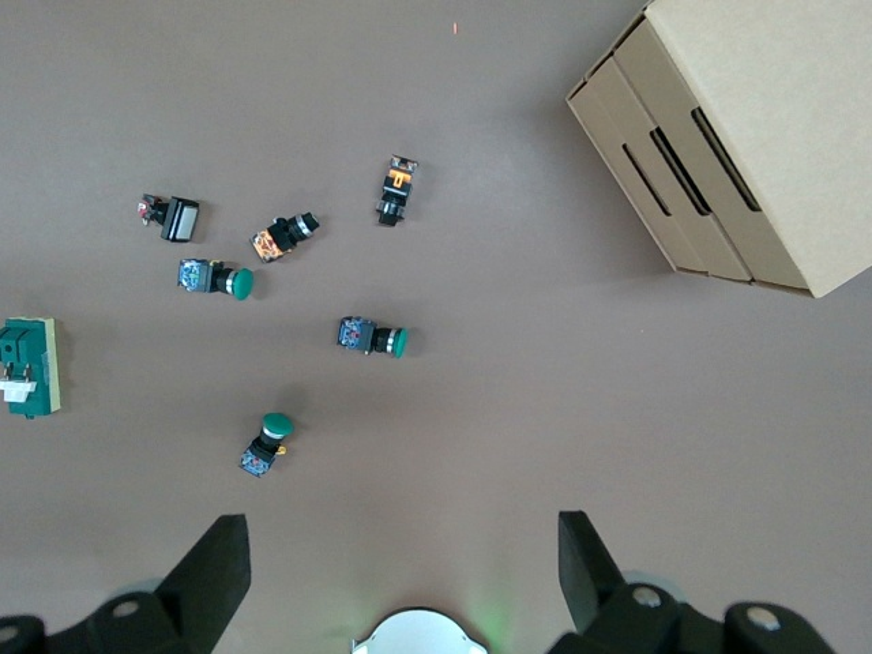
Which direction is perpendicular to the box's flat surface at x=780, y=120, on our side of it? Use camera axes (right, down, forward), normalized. (-0.02, 0.18, -0.98)
